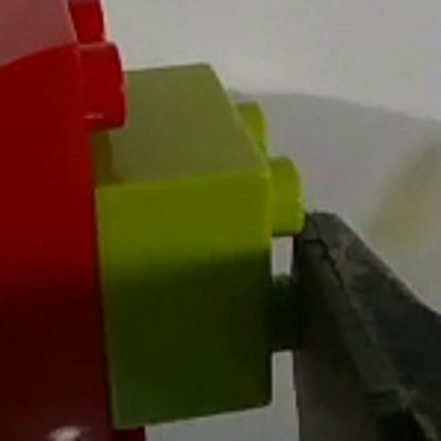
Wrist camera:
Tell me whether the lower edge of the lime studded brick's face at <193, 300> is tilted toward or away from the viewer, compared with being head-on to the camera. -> away from the viewer
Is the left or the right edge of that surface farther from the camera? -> the right edge
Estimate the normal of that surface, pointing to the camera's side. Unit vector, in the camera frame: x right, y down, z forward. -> x=0.21, y=0.44, z=-0.87
